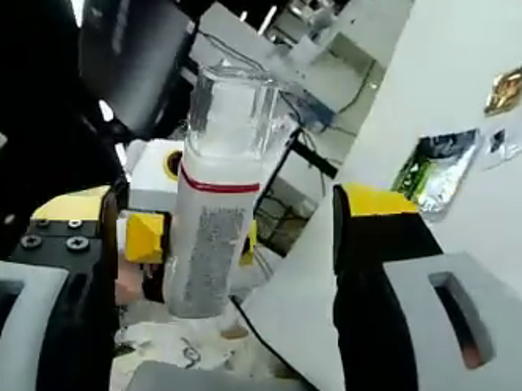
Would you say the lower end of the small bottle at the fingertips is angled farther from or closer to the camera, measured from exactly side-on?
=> Farther.
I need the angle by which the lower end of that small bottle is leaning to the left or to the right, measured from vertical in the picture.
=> Left by 12 degrees.
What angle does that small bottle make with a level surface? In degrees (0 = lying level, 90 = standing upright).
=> 26 degrees.
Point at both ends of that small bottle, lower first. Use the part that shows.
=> (188, 318) and (241, 68)
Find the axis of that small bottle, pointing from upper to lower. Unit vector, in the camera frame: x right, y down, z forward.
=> (-0.21, 0.84, 0.51)
